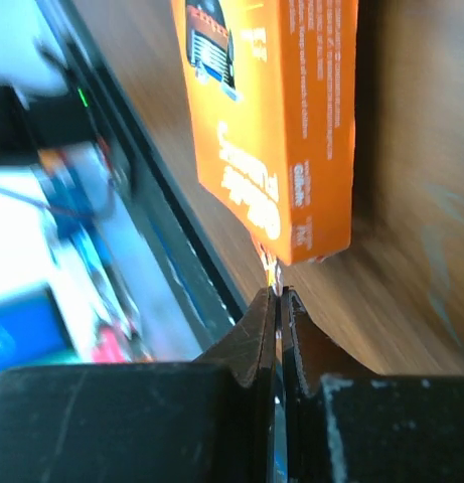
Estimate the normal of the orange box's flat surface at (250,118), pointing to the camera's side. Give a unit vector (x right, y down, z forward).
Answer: x=-0.92, y=0.26, z=-0.30
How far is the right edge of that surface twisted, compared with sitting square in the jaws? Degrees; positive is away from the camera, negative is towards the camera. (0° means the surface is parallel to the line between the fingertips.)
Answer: -61
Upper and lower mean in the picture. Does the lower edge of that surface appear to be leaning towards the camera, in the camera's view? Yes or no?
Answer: no
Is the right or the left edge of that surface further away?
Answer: the left edge
